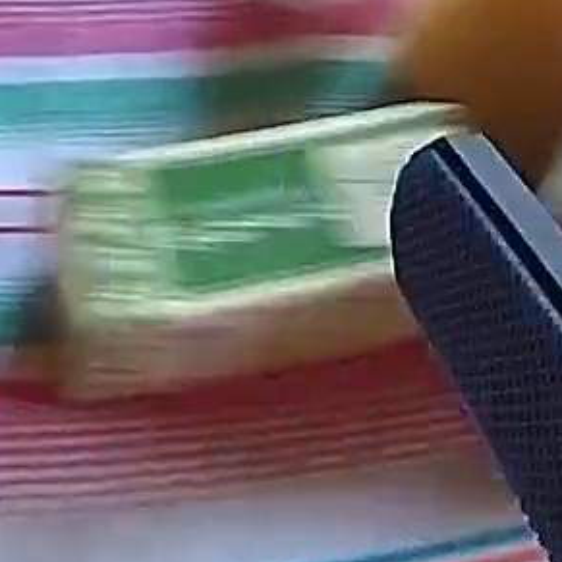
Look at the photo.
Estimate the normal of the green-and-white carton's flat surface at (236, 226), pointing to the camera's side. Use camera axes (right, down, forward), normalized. x=0.21, y=-0.40, z=-0.89
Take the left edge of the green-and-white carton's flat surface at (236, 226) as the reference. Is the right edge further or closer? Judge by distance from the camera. Further.
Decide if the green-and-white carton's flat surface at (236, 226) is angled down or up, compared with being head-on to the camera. Up.
